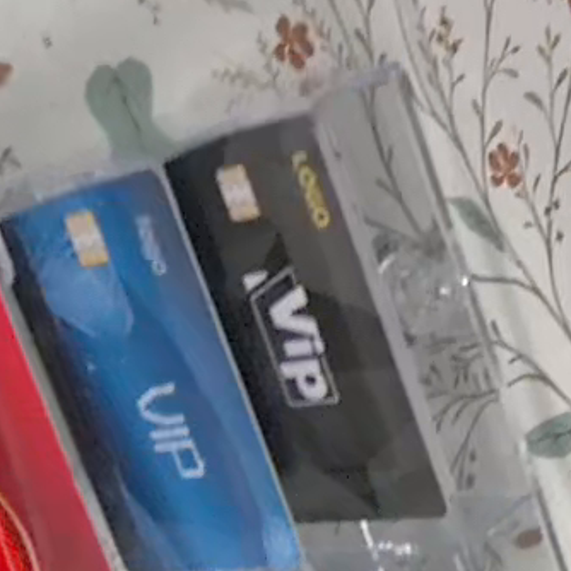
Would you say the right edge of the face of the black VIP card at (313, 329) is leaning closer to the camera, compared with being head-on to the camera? Yes.
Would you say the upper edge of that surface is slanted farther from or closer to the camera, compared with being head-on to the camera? Closer.
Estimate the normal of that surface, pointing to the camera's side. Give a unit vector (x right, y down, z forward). [-0.62, 0.41, -0.66]
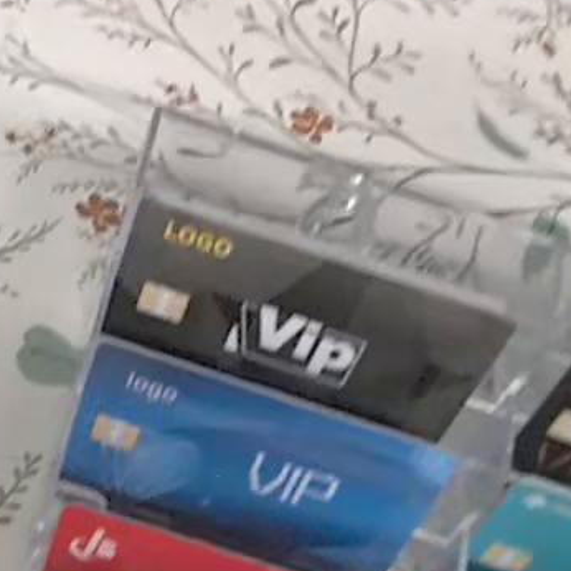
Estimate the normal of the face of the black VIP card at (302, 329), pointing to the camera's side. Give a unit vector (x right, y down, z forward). [-0.06, 0.66, -0.75]
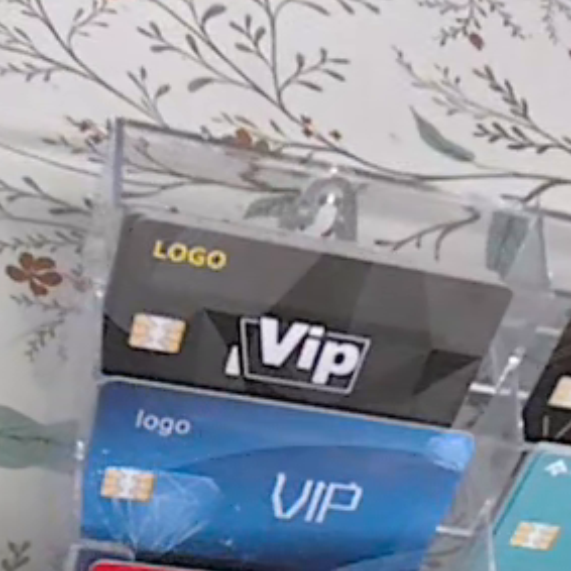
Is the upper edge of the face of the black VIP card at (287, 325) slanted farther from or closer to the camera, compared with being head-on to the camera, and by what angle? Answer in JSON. {"direction": "closer", "degrees": 38}
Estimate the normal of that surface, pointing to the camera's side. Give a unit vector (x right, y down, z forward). [0.10, 0.59, -0.80]
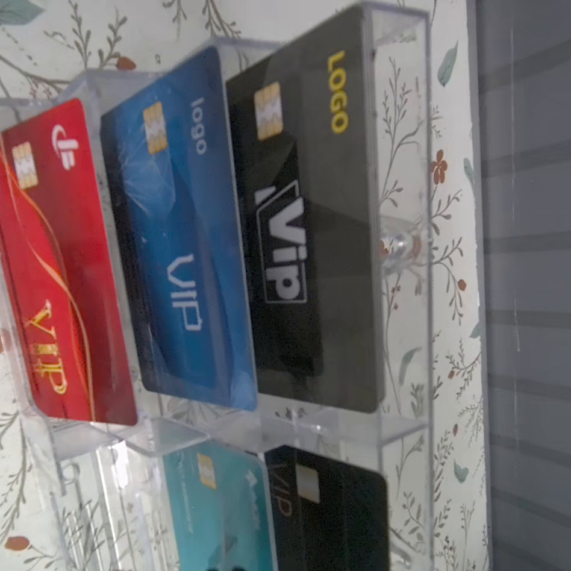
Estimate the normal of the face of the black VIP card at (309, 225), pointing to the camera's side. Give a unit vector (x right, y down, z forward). [-0.58, 0.13, -0.80]
